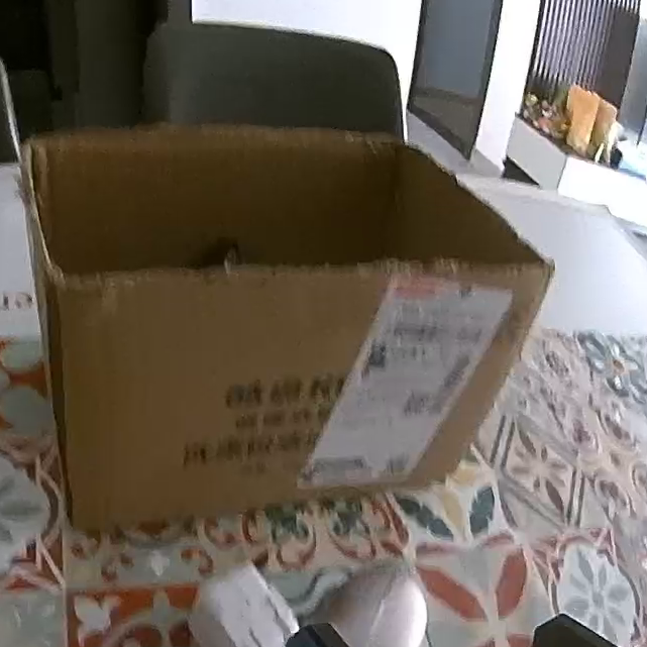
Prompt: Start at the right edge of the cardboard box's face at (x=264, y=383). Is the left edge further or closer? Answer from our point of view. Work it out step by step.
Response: Normal (right, down, forward): (0.38, 0.62, -0.69)
Result: Closer.

